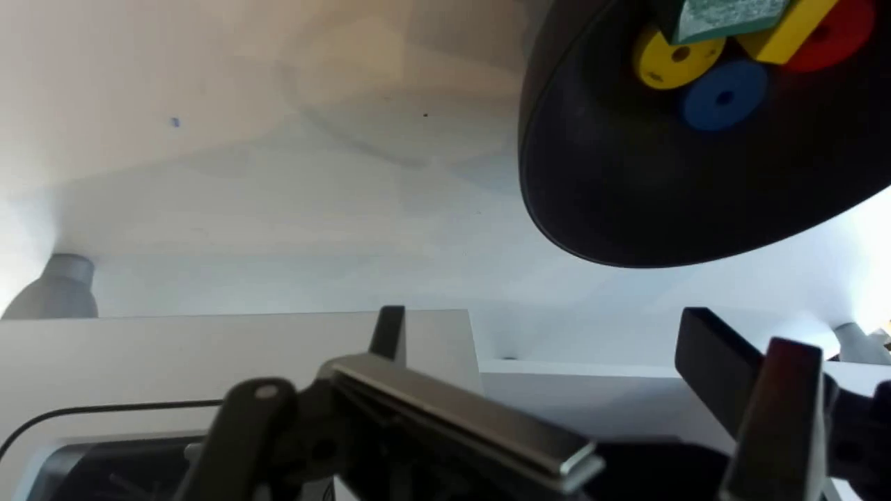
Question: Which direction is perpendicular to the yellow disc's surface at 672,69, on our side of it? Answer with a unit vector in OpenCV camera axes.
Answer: [0.12, 0.87, -0.48]

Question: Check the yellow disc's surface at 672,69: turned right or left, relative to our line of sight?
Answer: right

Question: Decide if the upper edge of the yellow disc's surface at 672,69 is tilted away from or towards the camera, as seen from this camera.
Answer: towards

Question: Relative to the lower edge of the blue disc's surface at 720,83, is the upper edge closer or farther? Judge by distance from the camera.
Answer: closer

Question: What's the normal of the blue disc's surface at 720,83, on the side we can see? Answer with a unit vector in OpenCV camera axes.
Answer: [0.06, 0.79, -0.61]

